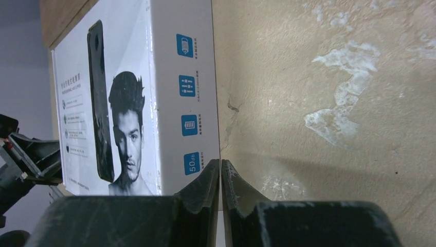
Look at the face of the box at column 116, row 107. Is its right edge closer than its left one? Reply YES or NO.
YES

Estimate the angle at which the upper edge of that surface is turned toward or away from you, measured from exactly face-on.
3 deg toward.

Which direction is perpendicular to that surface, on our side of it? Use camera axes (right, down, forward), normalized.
(-0.68, 0.05, -0.73)

